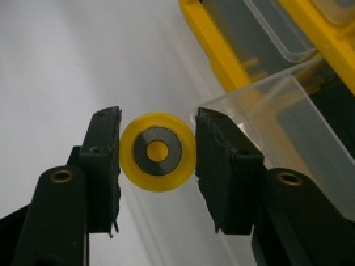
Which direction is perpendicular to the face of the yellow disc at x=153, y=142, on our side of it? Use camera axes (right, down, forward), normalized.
(0.10, -0.01, -1.00)

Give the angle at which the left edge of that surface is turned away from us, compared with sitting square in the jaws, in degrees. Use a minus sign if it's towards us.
4

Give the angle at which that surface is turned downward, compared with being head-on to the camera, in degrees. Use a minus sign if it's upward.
1

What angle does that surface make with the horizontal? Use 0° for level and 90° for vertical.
17 deg

